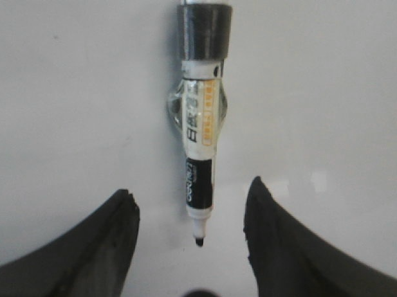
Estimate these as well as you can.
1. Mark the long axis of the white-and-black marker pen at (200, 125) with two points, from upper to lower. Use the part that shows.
(202, 0) and (198, 246)
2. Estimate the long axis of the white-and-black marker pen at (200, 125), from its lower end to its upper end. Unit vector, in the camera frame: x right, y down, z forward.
(0.01, -0.88, -0.47)
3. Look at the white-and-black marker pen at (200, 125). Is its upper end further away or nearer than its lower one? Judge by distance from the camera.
nearer
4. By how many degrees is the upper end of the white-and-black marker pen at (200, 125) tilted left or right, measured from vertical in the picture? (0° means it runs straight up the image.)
right by 1°
